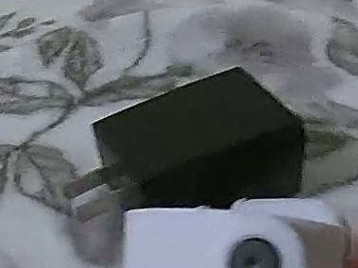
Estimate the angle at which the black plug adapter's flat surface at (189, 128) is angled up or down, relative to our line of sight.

50° up

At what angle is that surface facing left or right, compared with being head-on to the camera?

10° left

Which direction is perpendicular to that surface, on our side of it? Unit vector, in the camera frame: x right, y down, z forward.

x=-0.13, y=-0.75, z=-0.65

